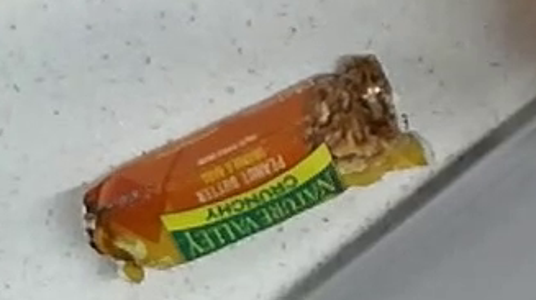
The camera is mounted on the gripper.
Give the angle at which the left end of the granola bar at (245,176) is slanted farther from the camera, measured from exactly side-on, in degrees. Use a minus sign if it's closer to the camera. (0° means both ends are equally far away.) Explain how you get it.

Ends: left (91,245); right (407,105)
Axis, right to left (right, down, forward): [-0.91, 0.41, 0.01]
Result: 2

